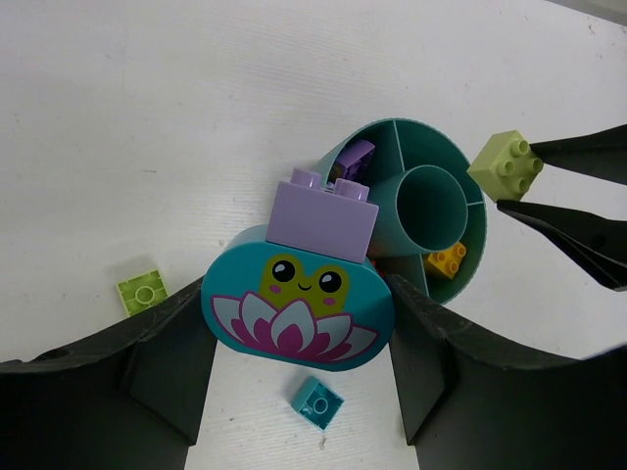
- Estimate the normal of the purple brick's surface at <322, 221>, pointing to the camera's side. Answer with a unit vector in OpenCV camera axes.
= x=0.04, y=0.20, z=-0.98
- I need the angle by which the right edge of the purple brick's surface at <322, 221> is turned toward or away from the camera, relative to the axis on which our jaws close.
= 3 degrees away from the camera
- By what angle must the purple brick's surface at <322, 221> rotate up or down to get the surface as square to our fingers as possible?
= turn it 39 degrees down
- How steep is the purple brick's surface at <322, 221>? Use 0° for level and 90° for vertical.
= 26 degrees
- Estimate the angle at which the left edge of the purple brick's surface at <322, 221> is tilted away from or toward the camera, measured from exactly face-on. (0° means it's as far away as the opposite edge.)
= 4 degrees toward the camera
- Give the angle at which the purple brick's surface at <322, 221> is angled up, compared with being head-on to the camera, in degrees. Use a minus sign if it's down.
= -9
